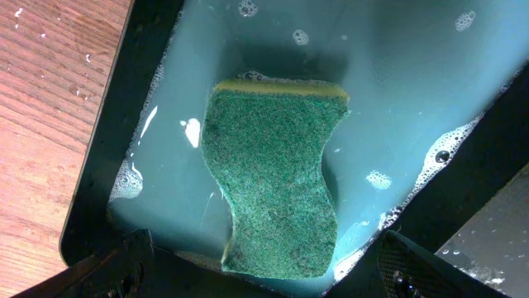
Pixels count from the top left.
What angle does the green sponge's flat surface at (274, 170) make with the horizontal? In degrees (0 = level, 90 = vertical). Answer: 1 degree
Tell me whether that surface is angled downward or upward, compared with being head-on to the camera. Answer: down
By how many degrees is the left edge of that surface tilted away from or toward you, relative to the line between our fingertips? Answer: 0 degrees
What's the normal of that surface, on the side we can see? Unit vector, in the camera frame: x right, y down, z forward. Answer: [-0.01, 0.41, -0.91]
